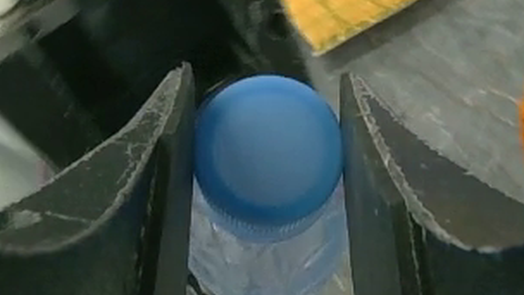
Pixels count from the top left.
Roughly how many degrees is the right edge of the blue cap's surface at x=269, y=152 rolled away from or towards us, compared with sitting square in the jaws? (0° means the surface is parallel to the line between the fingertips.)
5° away from us
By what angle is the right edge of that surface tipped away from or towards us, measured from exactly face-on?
4° away from us
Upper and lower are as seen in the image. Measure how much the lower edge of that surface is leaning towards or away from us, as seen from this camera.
11° towards us
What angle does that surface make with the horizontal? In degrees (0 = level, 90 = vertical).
32°
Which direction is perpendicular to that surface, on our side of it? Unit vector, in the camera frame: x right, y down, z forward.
(0.06, -0.19, -0.98)
